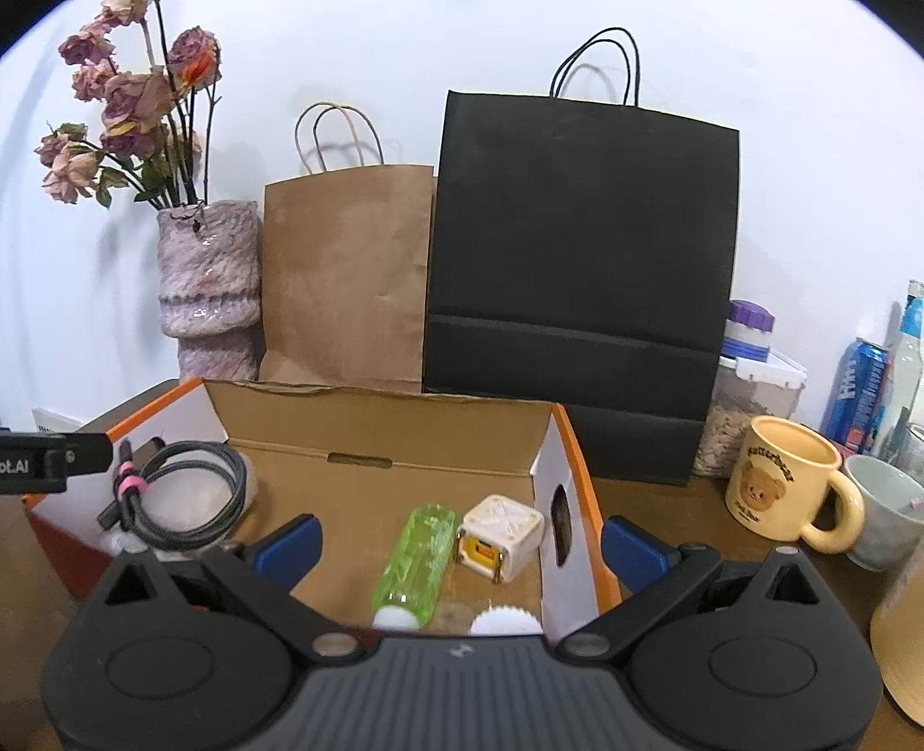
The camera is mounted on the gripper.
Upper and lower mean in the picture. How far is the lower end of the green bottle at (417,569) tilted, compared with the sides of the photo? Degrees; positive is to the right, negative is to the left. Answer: -17
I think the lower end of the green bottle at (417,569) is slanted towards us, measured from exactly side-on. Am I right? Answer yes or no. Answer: Yes
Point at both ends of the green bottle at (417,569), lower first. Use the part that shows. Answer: (398,634) and (437,504)
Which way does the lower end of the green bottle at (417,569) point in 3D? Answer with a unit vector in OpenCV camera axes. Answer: [-0.18, 0.52, -0.83]
